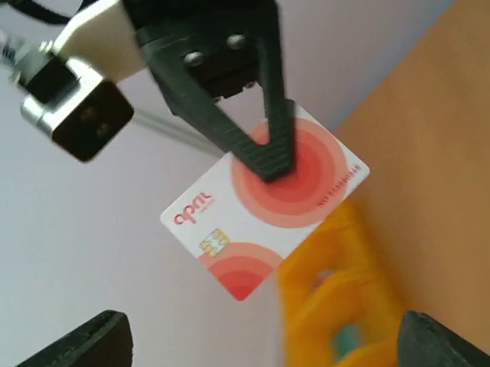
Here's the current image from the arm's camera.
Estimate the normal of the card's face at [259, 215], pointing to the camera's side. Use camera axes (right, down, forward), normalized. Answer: x=-0.01, y=-0.22, z=-0.98
